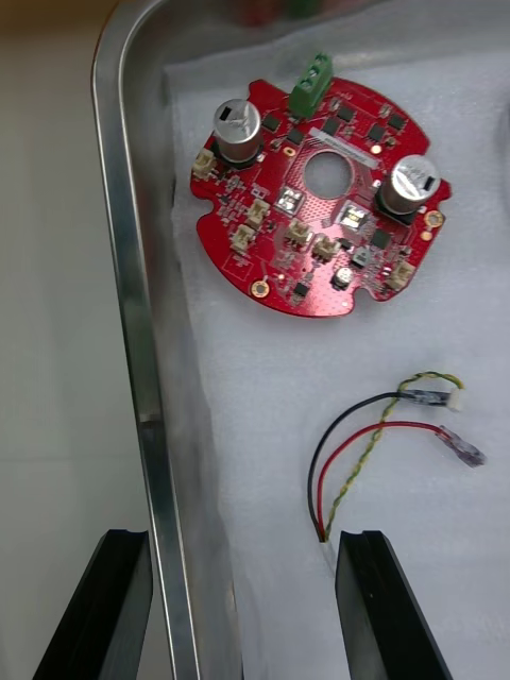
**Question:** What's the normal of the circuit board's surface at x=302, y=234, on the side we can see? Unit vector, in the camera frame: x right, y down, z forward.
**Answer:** x=0.01, y=-0.02, z=-1.00

